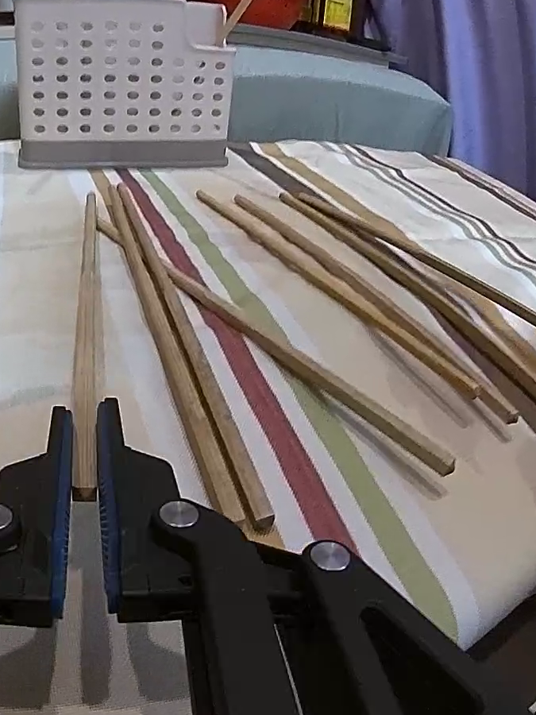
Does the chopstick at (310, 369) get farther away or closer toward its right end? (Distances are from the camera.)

closer

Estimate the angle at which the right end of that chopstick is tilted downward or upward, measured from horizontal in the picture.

downward by 35°

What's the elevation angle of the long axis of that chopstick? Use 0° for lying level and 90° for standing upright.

1°

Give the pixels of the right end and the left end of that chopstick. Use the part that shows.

(451, 472) and (161, 270)

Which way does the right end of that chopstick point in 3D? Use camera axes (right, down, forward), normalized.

x=0.74, y=0.51, z=-0.43

